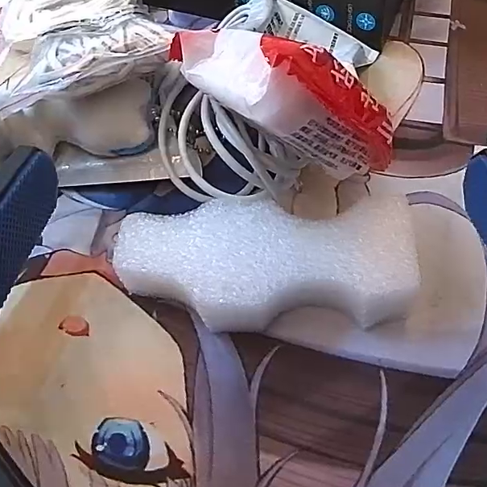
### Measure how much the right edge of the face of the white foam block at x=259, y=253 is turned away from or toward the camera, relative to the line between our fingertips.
Toward by 4 deg

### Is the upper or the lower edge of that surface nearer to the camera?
Lower

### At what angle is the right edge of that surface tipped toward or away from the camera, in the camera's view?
Toward by 4 deg

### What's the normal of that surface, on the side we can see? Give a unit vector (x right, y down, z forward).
x=-0.09, y=-0.44, z=-0.89

